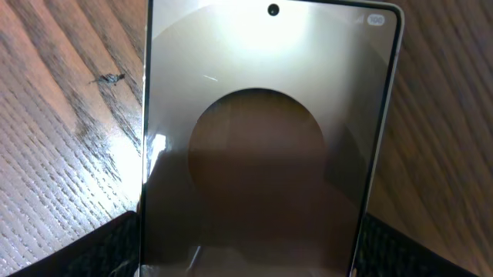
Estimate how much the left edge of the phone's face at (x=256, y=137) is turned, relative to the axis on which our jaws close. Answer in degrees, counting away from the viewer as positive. 0
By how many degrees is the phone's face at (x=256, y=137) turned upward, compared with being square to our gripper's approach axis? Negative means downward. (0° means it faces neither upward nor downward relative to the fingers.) 15
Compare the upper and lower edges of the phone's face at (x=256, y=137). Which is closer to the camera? the upper edge
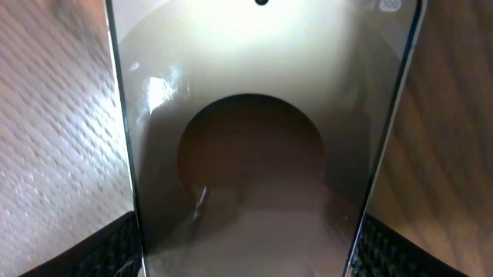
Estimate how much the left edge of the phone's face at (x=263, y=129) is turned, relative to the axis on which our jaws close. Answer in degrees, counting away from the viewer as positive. 1
